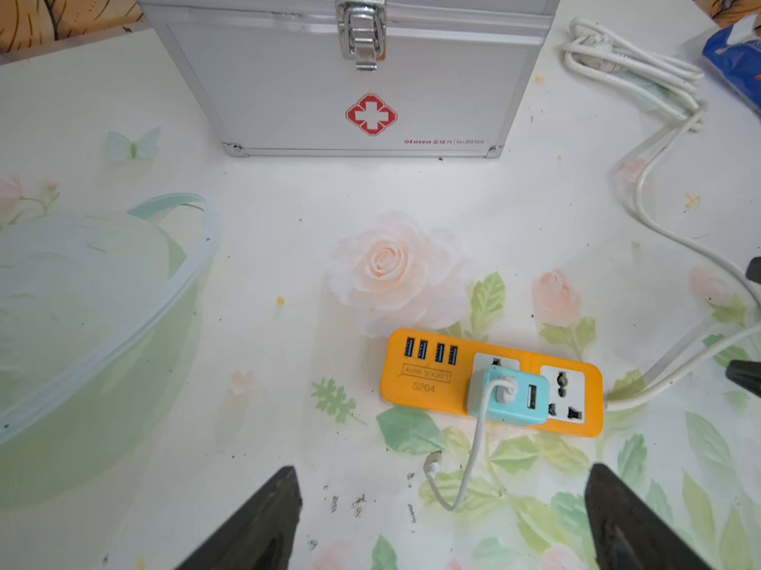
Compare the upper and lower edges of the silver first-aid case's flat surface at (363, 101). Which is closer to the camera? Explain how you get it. Normal (right, down, forward): [0.04, 0.94, -0.35]
Result: upper
